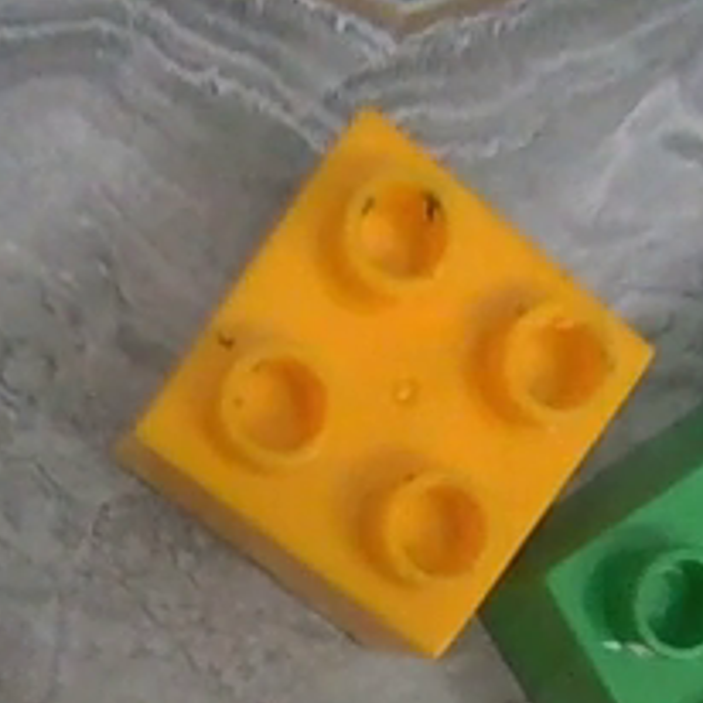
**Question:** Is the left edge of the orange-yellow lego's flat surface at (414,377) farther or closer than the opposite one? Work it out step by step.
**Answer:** Normal (right, down, forward): (0.26, -0.15, -0.95)
Result: closer

